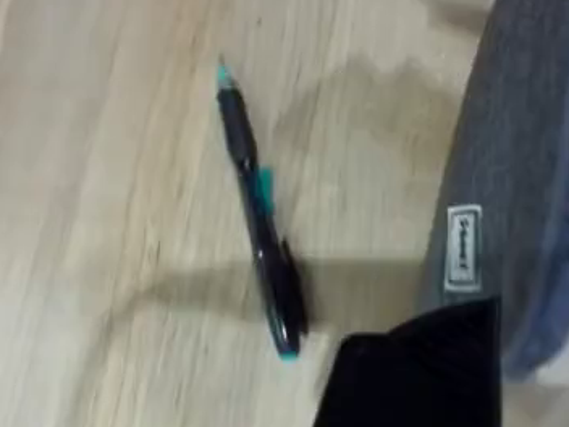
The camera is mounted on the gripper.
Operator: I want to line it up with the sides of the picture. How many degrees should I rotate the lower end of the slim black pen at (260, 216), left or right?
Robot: turn it 15° left
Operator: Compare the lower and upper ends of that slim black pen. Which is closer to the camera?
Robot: lower
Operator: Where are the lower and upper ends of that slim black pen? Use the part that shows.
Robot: (297, 357) and (220, 63)
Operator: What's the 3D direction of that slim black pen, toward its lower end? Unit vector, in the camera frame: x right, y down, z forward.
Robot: [0.22, 0.96, -0.19]
